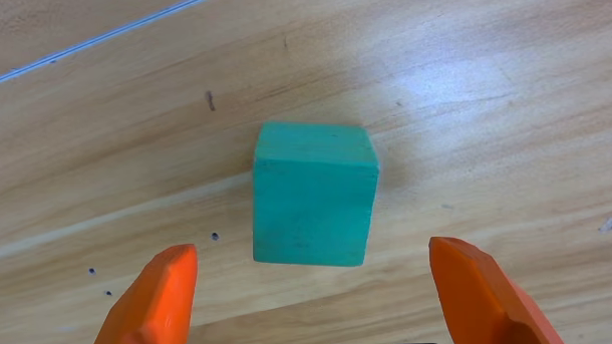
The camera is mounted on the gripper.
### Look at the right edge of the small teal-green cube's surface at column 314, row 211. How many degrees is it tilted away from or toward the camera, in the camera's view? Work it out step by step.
Normal (right, down, forward): (0.01, 0.39, -0.92)
Result: 2° away from the camera

